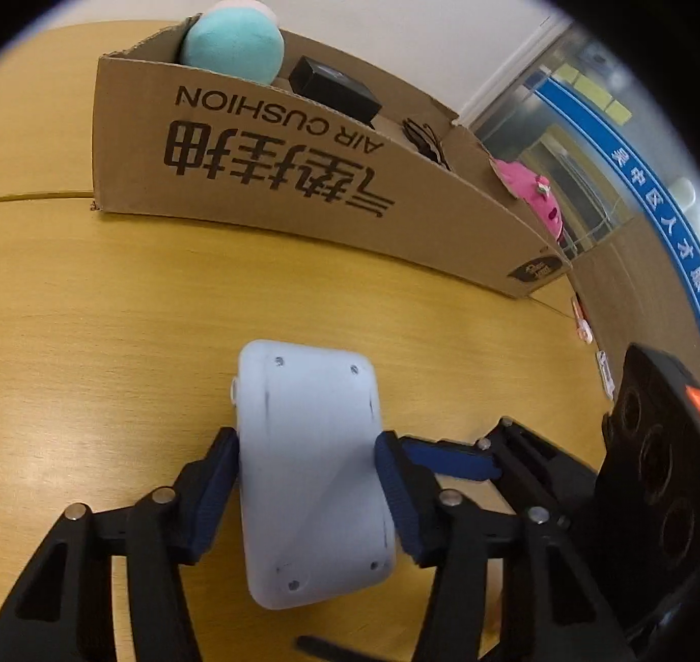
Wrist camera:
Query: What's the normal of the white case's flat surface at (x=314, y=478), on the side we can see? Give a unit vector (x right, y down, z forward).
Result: (0.46, -0.43, -0.78)
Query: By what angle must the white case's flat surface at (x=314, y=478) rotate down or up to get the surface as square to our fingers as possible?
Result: Turn it down by 39 degrees.
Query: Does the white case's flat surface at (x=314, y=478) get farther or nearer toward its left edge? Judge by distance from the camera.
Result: Nearer.
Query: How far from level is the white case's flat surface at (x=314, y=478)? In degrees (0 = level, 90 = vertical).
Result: 5 degrees.
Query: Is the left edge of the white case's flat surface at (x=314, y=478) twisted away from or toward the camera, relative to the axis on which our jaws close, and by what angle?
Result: Toward the camera by 19 degrees.
